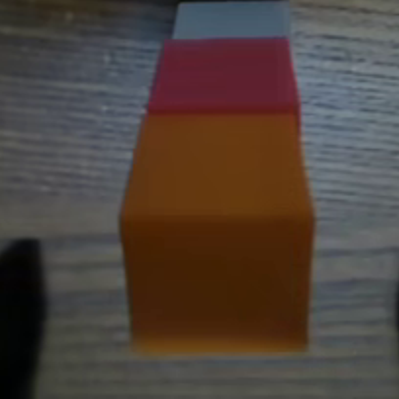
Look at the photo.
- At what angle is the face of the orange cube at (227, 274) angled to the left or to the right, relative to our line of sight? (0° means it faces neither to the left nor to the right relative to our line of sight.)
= to the left by 2 degrees
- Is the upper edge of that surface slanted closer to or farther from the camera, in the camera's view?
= closer to the camera
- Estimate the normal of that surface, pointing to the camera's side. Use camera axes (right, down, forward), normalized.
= x=-0.07, y=0.52, z=-0.85
